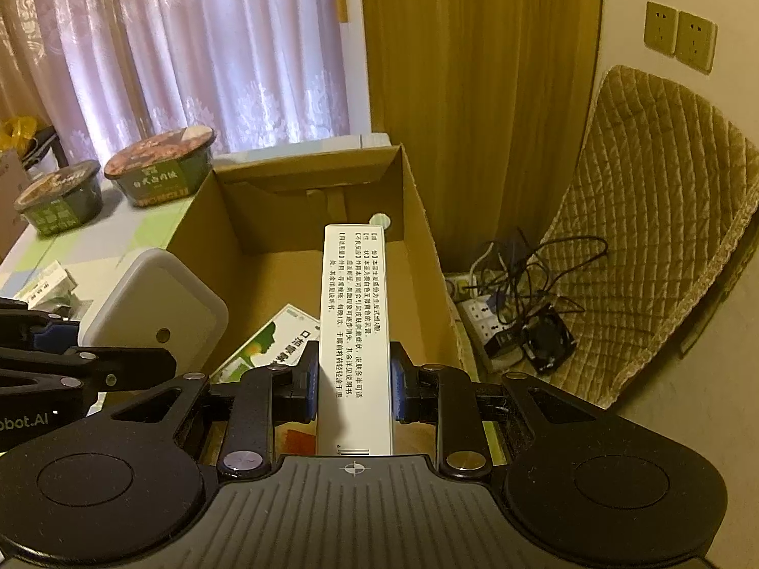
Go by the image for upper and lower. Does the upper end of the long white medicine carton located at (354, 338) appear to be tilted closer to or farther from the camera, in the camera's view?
Farther.

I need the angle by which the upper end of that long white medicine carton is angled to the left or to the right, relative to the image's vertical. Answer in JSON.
{"direction": "none", "degrees": 0}

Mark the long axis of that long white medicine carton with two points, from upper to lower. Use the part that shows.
(354, 218) and (354, 456)

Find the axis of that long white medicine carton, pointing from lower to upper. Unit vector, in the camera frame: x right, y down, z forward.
x=-0.03, y=-0.86, z=0.51

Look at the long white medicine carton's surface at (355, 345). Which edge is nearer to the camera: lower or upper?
Lower.

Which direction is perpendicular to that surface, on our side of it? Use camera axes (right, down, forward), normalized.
x=0.04, y=-0.51, z=-0.86

